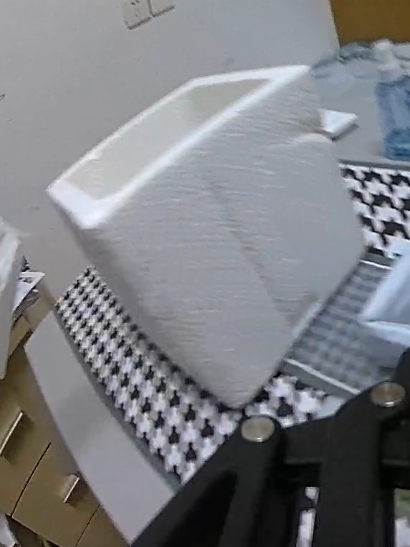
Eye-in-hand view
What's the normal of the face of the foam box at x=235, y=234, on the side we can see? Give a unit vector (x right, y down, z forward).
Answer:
x=0.50, y=0.24, z=-0.83
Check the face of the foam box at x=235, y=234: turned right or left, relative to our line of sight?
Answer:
Right.
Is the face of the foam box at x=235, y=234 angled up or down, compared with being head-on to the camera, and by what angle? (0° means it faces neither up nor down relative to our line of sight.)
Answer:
13 degrees down.
